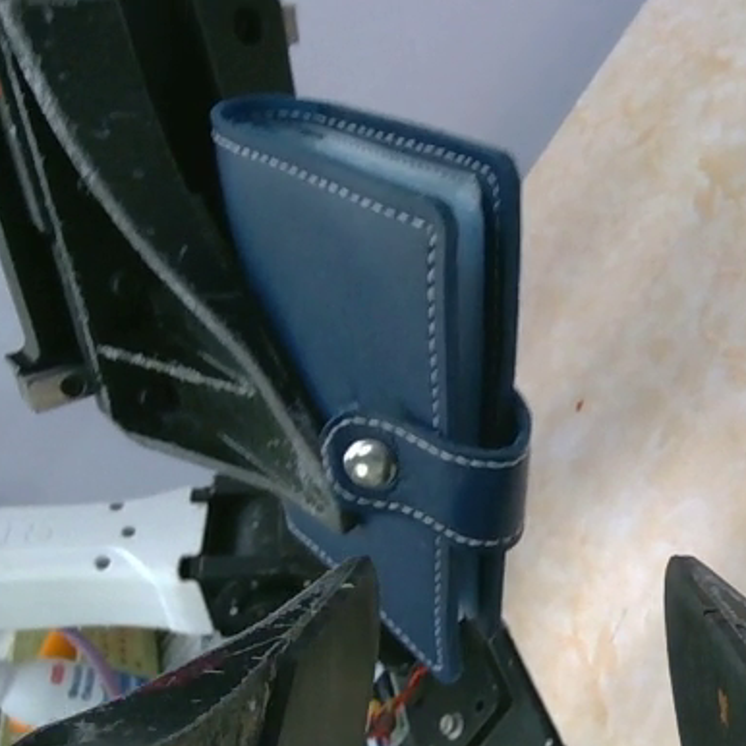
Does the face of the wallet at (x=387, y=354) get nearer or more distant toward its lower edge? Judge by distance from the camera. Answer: more distant
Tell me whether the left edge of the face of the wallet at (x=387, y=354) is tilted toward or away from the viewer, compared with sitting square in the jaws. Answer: away
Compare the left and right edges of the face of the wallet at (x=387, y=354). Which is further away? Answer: left
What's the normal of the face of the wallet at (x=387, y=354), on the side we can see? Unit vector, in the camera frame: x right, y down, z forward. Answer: x=-0.80, y=0.29, z=-0.53
